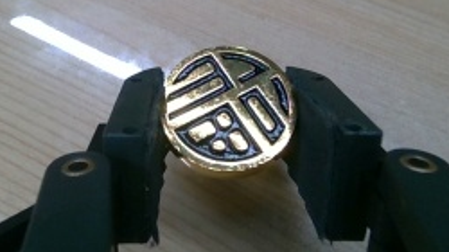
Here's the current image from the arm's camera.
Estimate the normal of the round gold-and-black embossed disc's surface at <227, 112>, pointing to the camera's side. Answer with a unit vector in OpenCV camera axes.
x=-0.04, y=-0.38, z=-0.92
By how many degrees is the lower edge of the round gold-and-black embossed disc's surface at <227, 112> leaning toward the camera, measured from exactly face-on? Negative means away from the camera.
25
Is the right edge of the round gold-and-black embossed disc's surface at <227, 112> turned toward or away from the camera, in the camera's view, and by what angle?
2° toward the camera.
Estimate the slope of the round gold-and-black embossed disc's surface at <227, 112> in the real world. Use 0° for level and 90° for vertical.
4°.
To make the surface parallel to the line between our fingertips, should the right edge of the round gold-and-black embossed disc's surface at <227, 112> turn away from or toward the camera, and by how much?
Turn it 7° away from the camera.
